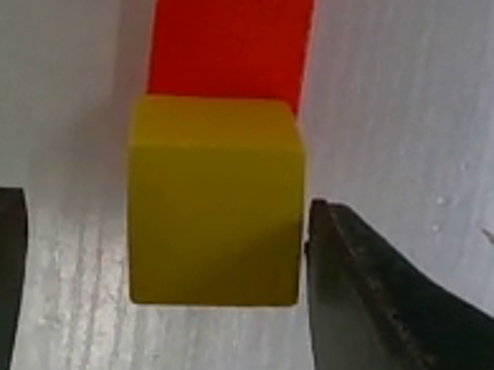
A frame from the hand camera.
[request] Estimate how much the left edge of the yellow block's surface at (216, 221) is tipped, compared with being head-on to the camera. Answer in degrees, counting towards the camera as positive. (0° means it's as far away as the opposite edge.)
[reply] 4
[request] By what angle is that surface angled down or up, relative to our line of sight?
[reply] 22 degrees down.
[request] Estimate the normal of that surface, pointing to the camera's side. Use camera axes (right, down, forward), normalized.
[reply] [0.09, 0.34, -0.94]
